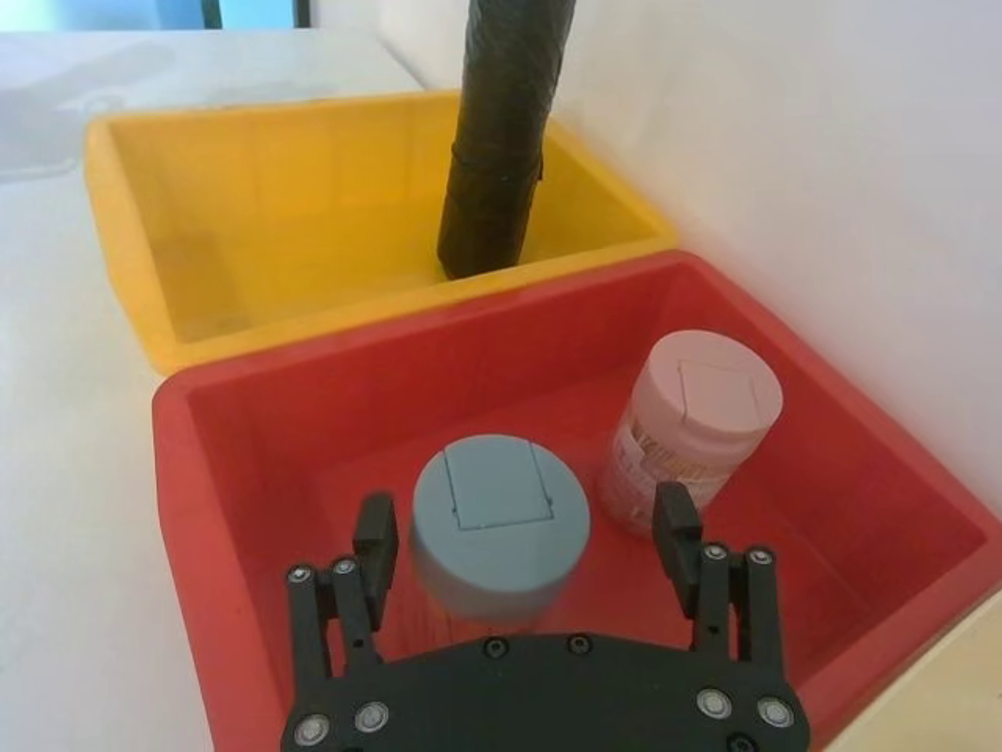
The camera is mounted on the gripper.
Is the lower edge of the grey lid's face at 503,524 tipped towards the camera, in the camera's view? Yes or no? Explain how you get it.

Normal (right, down, forward): x=0.11, y=-0.66, z=-0.75
Result: Yes.

